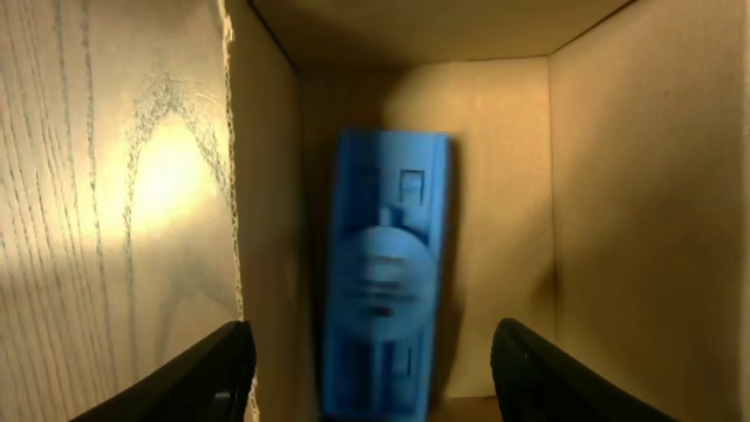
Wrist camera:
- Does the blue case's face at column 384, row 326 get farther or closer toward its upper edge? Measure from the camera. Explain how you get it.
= Normal (right, down, forward): (0.01, 0.10, -0.99)
Result: closer
